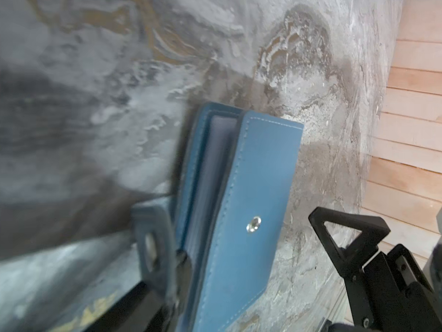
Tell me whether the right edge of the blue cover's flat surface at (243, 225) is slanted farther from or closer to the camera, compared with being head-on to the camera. Farther
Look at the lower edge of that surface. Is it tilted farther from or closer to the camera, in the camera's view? Farther
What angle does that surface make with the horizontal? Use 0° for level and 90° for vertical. 2°
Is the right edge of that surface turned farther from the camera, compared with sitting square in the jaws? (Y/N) Y
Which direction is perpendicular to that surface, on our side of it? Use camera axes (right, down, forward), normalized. (0.73, 0.29, -0.62)
